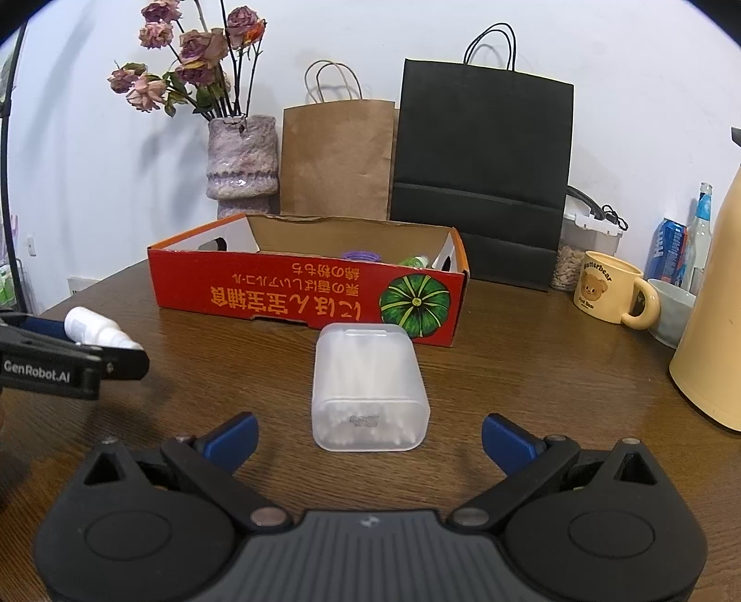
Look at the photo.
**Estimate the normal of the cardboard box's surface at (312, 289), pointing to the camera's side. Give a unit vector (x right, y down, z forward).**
(-0.18, 0.42, -0.89)

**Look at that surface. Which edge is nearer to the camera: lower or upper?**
Upper

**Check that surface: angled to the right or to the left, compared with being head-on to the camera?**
Left

